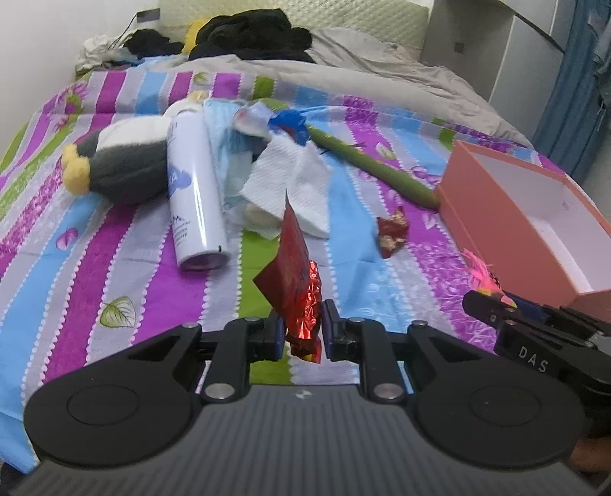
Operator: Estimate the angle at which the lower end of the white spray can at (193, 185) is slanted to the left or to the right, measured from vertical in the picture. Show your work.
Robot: Ends: lower (204, 271); upper (187, 99)
Result: 6 degrees to the right
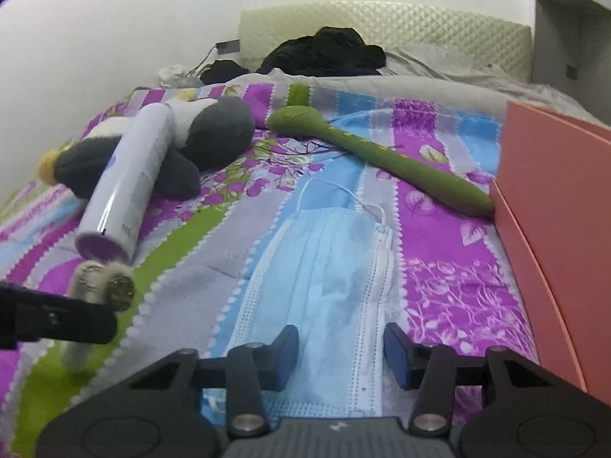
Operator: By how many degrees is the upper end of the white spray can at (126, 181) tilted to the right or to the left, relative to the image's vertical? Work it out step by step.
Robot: Ends: upper (165, 104); lower (98, 263)
Result: 23 degrees to the right
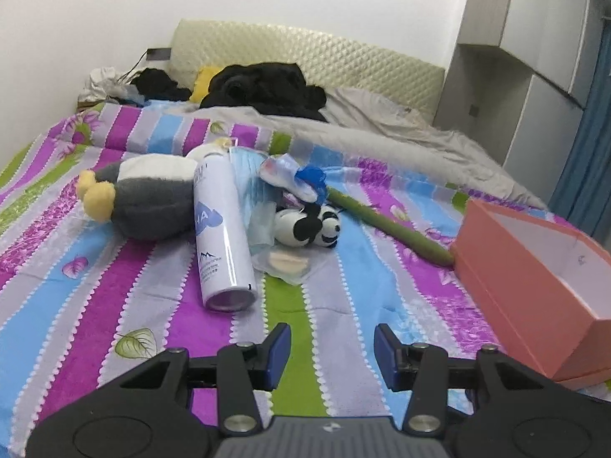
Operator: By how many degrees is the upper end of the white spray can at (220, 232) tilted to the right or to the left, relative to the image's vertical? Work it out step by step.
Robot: Ends: upper (213, 153); lower (232, 311)
Result: 7 degrees to the left
